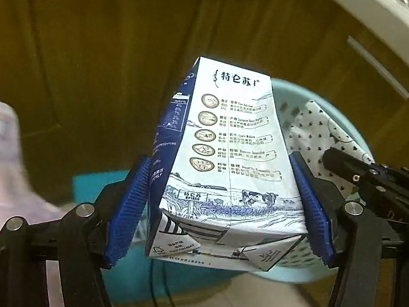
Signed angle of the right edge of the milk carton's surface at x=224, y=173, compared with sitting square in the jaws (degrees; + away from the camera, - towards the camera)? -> 9
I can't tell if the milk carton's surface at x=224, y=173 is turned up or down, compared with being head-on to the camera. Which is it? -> Up
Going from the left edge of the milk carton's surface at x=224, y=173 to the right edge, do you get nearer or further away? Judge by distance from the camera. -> Further away
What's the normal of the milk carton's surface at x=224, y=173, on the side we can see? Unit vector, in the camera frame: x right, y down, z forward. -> x=0.14, y=-0.71, z=-0.69
